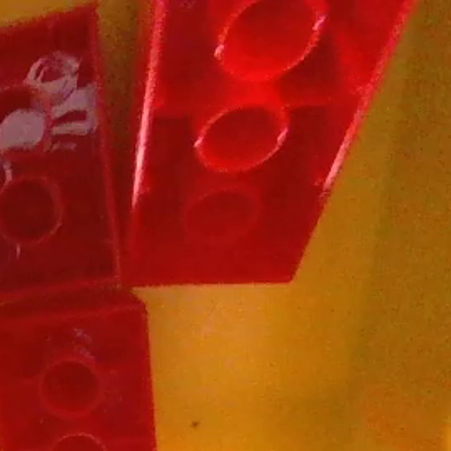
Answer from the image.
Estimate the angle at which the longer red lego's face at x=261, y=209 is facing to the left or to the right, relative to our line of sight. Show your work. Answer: Normal (right, down, forward): [0.11, 0.62, -0.78]
Result: 10 degrees right
